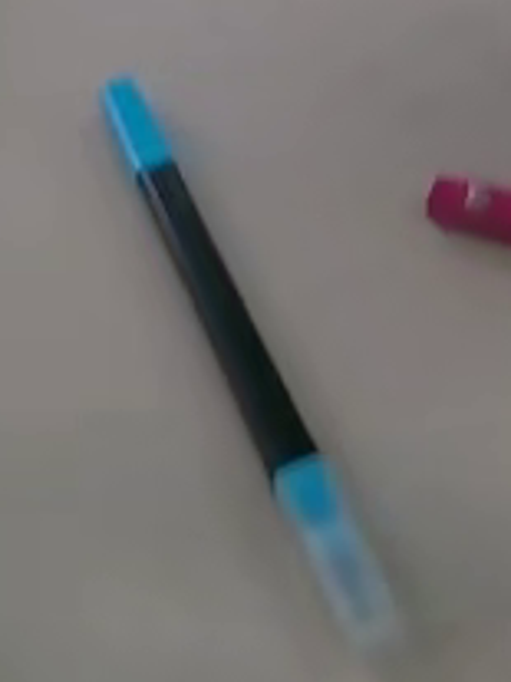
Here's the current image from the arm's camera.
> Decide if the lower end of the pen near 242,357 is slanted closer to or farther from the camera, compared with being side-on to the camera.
closer to the camera
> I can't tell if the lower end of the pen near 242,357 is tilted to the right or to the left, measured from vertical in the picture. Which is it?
to the right
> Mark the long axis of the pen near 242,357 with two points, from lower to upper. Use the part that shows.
382,646 and 110,82
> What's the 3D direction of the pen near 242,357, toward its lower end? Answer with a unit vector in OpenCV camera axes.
(0.37, 0.73, -0.57)
